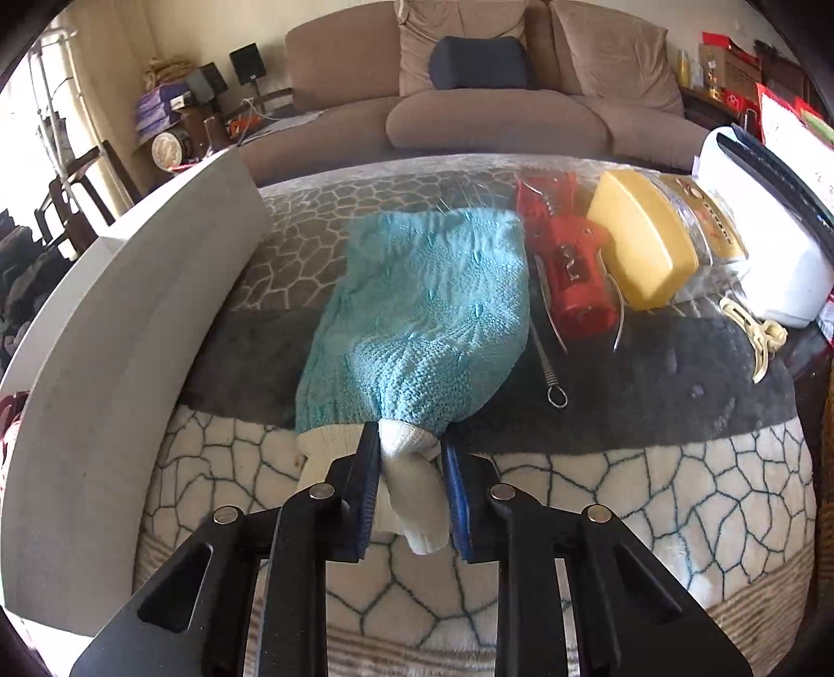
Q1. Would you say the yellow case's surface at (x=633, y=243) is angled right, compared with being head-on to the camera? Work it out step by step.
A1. Normal (right, down, forward): x=-0.98, y=0.21, z=-0.03
Result: no

